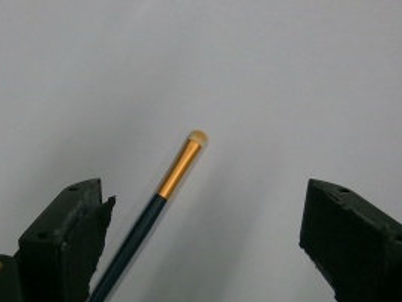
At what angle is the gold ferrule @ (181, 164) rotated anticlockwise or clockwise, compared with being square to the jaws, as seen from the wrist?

35° clockwise

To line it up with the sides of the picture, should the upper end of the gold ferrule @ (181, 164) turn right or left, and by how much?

turn it 32° left

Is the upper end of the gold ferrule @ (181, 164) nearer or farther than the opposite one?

farther

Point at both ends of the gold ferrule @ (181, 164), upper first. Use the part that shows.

(201, 131) and (161, 196)

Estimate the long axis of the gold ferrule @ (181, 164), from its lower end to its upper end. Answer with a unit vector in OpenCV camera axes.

(0.50, -0.81, 0.30)

